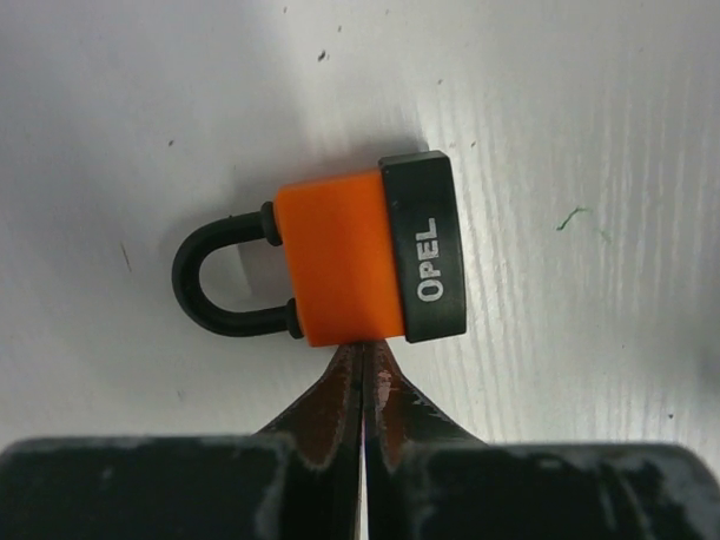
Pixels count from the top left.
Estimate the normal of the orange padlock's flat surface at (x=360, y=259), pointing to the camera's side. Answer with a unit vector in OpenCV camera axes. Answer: x=-0.01, y=0.24, z=-0.97
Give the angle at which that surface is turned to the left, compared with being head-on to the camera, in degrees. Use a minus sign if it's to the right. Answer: 1
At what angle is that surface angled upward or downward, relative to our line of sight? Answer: 13 deg down
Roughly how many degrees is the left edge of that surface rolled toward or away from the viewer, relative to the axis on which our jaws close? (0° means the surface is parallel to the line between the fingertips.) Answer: 0 deg
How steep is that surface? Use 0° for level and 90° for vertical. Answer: 9 deg
